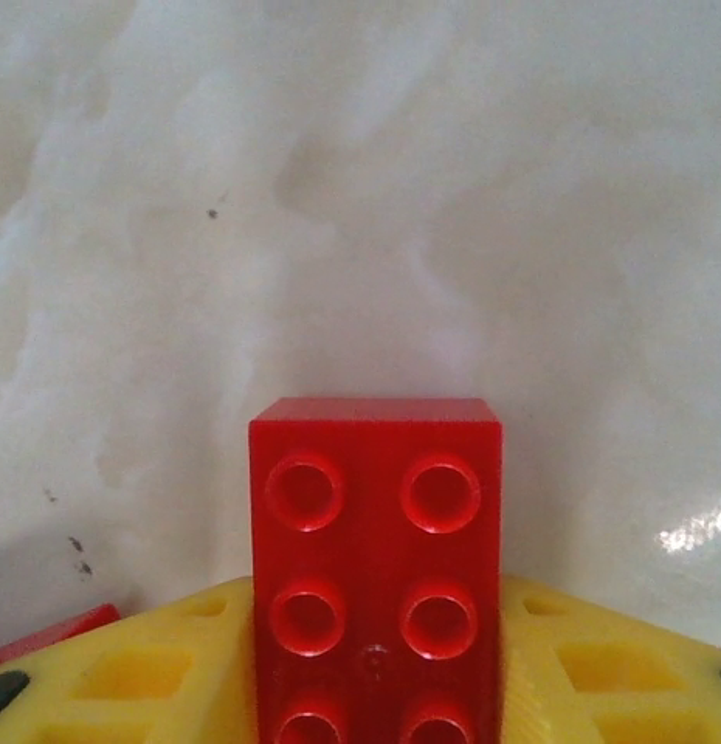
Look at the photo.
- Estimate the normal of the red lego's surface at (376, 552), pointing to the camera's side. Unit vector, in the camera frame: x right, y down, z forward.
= [-0.06, 0.07, -1.00]
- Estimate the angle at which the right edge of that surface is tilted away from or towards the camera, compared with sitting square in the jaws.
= 3° towards the camera
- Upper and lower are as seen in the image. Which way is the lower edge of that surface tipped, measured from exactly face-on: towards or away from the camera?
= Away from the camera
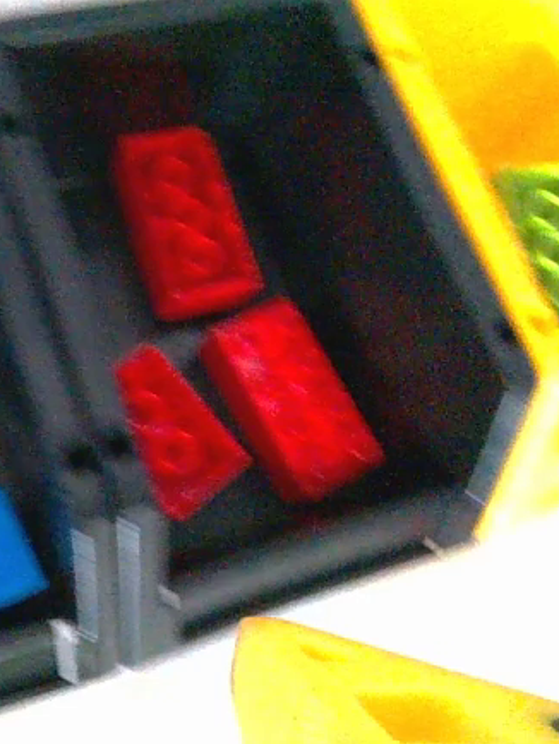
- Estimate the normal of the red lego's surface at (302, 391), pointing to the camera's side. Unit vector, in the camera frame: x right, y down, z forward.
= [0.36, -0.29, -0.89]
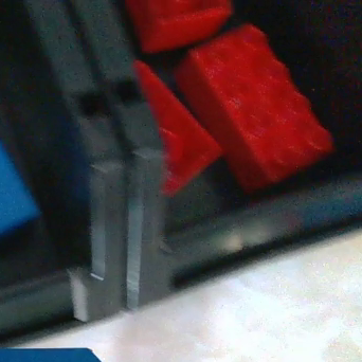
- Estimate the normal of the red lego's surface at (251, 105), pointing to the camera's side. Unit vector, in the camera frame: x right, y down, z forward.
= [0.33, -0.29, -0.90]
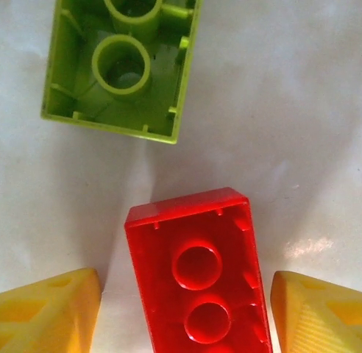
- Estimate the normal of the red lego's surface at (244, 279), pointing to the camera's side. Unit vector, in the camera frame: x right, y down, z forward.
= [0.07, 0.08, -0.99]
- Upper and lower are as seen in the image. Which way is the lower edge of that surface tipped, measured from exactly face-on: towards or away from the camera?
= Away from the camera
